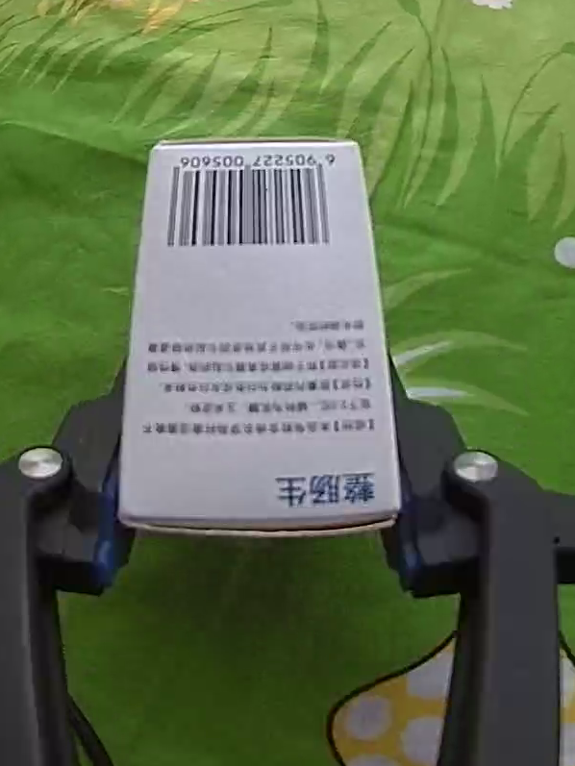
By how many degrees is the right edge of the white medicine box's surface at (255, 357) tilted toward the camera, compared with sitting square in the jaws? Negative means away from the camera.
2

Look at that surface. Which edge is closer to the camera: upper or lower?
lower

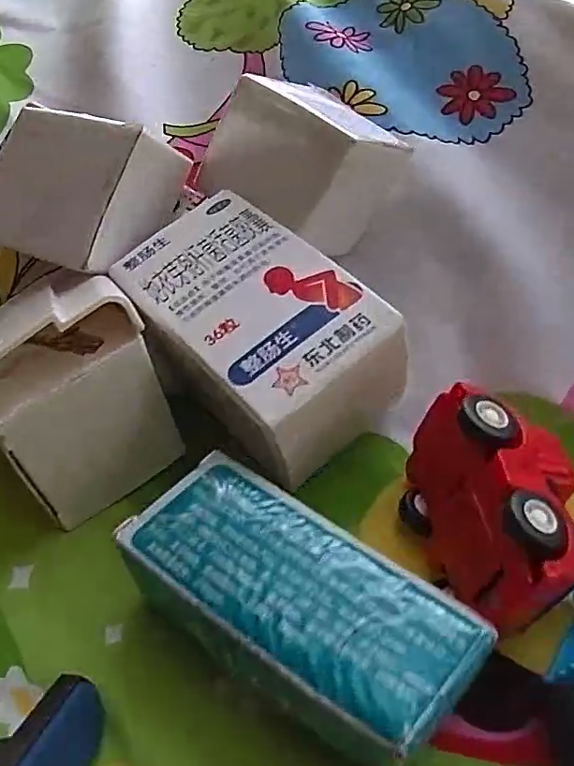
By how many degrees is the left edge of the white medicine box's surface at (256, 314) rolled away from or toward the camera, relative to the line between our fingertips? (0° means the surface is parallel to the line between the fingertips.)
0°

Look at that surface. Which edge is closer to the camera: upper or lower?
lower

